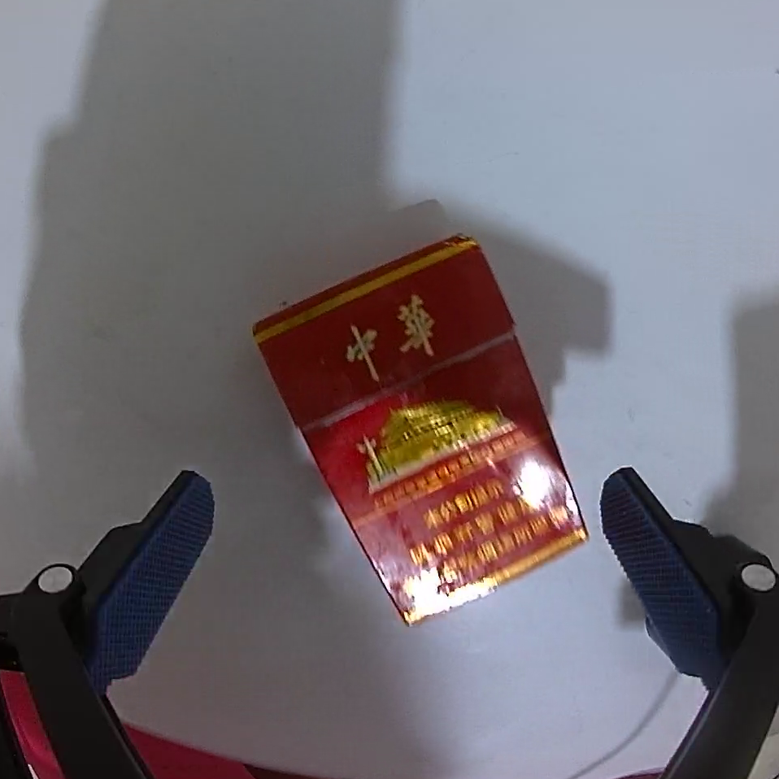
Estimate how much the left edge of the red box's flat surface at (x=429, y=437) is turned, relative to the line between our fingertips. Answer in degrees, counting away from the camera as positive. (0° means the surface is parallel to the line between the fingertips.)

-6

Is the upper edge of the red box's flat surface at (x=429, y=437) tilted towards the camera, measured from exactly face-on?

yes

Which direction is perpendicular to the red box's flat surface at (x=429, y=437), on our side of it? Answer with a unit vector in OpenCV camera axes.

x=0.09, y=0.20, z=-0.98

